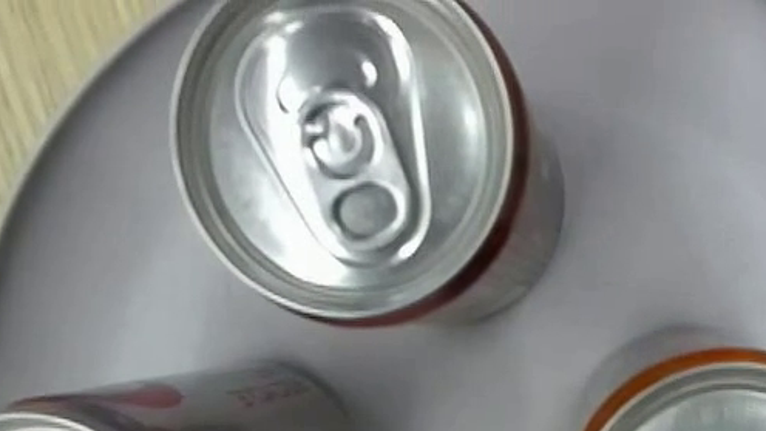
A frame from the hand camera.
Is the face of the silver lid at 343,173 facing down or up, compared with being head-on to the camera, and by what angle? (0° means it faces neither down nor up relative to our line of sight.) Up by 5°
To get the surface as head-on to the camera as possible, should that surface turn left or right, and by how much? Turn it right by 15°
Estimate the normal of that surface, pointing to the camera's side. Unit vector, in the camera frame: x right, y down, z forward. (-0.23, -0.05, -0.97)
